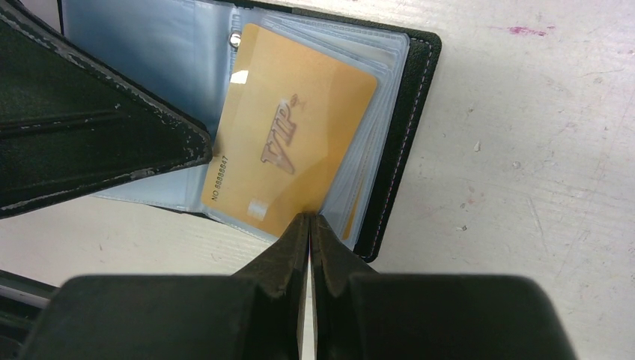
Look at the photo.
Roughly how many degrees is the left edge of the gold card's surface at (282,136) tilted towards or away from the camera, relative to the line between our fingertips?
10° away
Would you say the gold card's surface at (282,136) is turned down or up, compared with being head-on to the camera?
down
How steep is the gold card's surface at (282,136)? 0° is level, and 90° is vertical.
2°
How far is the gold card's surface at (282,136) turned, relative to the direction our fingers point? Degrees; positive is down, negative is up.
-31
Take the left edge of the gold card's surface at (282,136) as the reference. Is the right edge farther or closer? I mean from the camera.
closer
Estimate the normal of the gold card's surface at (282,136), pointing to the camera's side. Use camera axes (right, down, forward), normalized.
x=-0.16, y=0.32, z=-0.94
